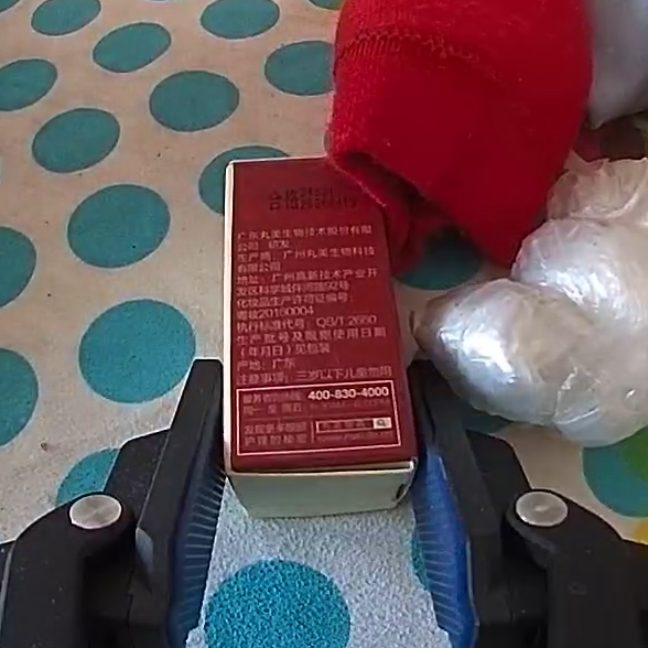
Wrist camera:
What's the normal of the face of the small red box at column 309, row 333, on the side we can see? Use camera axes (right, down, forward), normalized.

x=0.01, y=-0.46, z=-0.89

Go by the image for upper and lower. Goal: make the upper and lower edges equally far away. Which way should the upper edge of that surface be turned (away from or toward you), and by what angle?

Turn it toward me by 26°

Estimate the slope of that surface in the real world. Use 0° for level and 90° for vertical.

2°

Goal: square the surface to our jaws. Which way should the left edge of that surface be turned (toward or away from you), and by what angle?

Turn it toward me by 1°

